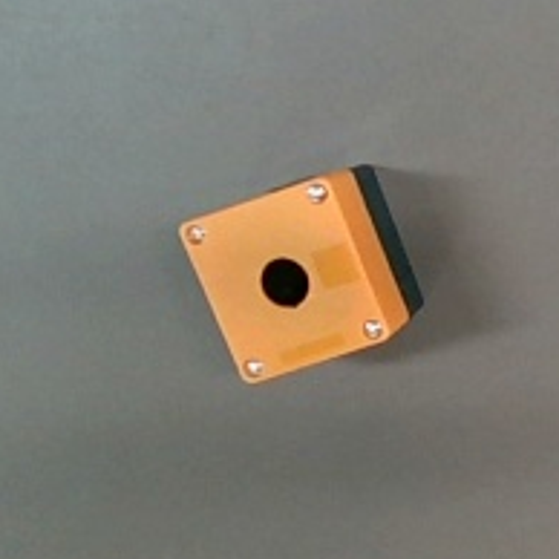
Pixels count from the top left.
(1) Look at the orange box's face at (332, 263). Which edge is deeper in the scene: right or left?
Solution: left
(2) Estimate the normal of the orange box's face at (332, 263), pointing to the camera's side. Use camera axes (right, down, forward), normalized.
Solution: [-0.36, 0.20, -0.91]
